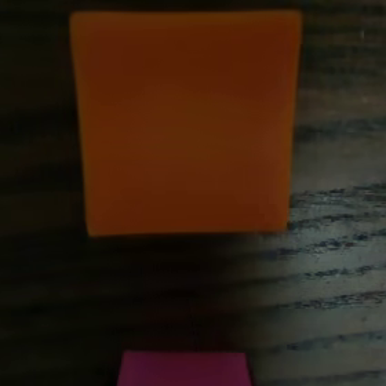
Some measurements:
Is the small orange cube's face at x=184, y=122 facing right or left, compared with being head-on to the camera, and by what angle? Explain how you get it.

Normal (right, down, forward): [0.06, 0.24, -0.97]
Result: Right by 2 deg

